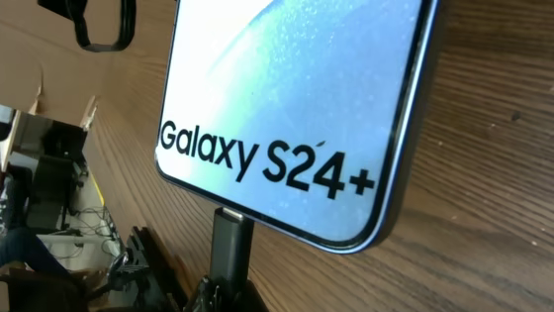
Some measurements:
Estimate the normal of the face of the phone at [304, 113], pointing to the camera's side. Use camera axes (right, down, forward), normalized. [-0.60, -0.07, -0.80]
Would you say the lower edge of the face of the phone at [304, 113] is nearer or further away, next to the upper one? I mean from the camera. nearer
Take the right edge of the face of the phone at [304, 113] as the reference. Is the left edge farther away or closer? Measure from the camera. farther away
